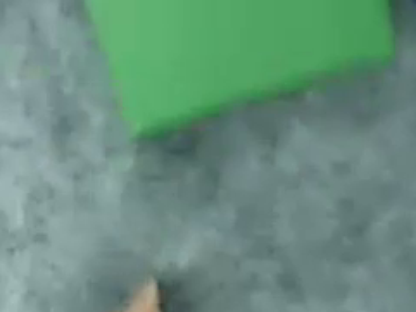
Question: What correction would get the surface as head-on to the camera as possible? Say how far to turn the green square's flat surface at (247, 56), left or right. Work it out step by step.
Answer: Normal (right, down, forward): x=0.11, y=0.21, z=-0.97
Result: Turn it left by 9 degrees

